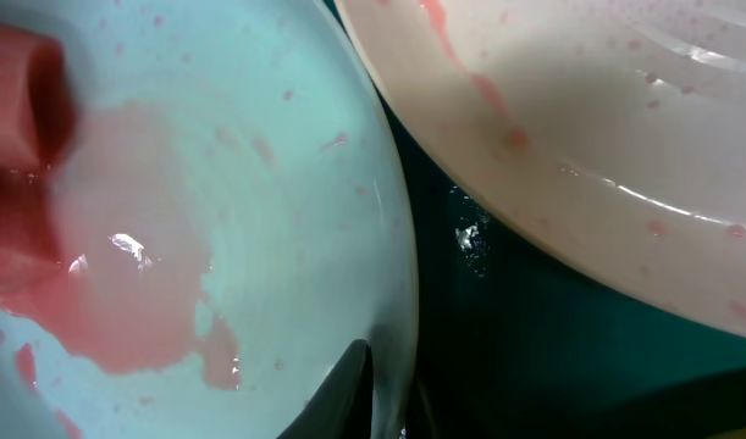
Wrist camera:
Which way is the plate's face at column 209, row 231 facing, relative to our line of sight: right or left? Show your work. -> Normal (right, down, forward): [-0.34, 0.04, -0.94]
Result: left
